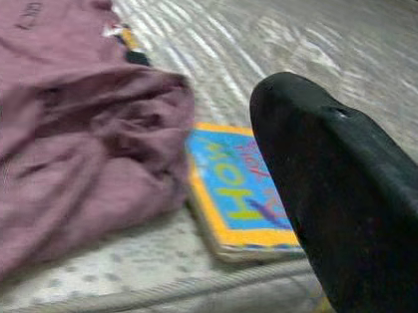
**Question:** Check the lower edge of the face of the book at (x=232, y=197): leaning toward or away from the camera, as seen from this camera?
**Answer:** toward the camera

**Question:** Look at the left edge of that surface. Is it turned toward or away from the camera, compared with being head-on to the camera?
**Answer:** toward the camera

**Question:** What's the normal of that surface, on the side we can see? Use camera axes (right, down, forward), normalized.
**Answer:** (0.47, -0.69, -0.55)

